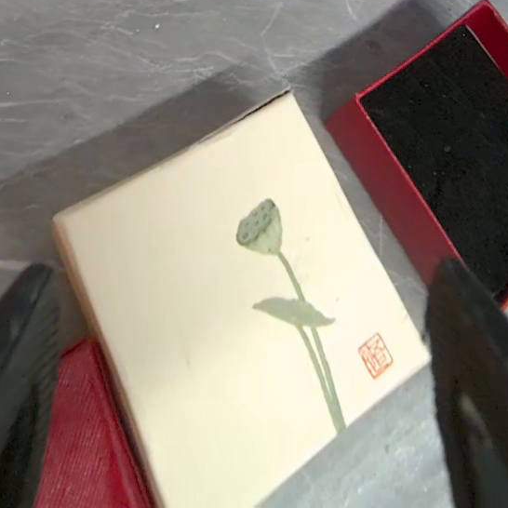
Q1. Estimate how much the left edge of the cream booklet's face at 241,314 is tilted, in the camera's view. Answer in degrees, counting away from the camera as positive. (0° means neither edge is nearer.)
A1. -14

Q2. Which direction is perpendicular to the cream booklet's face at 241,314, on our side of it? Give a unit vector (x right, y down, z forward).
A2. (0.26, -0.10, -0.96)

